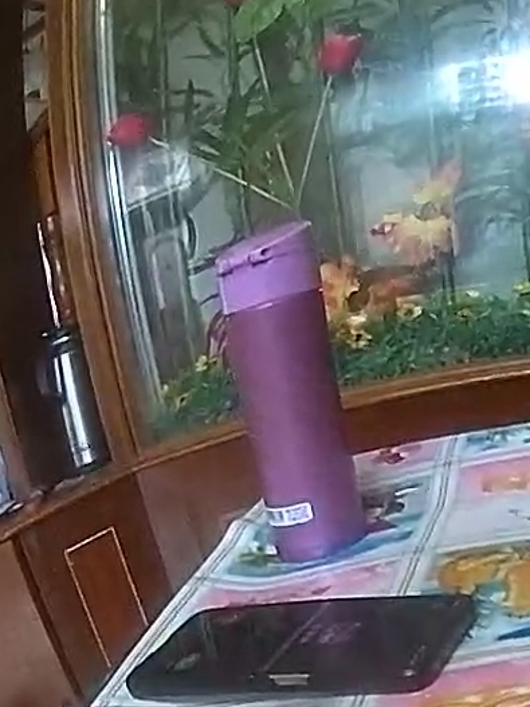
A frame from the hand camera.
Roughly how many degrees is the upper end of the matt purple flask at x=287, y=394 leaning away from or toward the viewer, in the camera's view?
toward by 6 degrees
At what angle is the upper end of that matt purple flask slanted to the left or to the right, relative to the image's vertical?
left by 12 degrees
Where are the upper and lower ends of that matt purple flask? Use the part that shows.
x=256, y=231 and x=327, y=558
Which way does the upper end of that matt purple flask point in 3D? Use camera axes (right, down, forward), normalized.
(-0.26, -0.97, -0.04)
